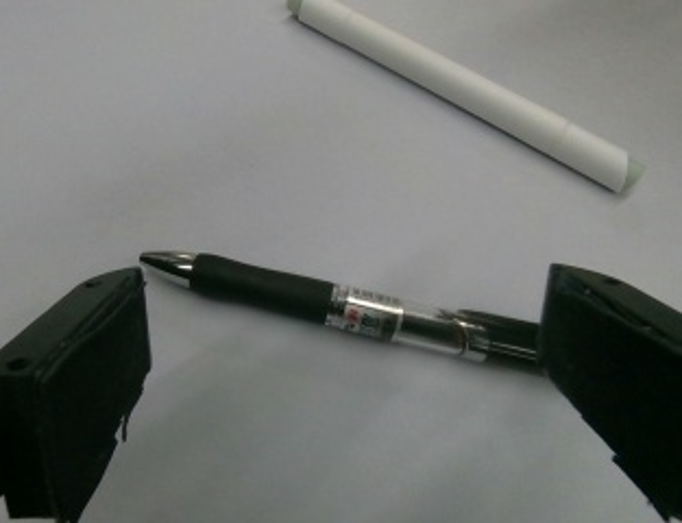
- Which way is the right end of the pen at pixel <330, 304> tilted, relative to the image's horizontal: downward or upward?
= Down
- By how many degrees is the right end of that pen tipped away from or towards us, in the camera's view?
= 4° away
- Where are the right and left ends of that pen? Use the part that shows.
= <537, 353> and <139, 259>
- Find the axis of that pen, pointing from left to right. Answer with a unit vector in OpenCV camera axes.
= [0.97, 0.23, 0.05]
